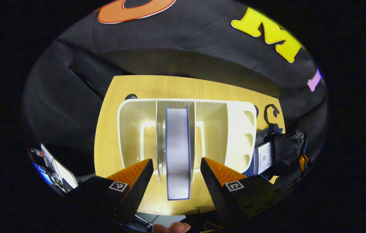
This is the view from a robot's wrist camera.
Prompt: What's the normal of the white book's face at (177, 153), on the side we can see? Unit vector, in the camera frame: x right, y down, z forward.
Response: [0.12, -0.27, -0.96]

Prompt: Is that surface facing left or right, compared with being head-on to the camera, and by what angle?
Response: 4 deg right

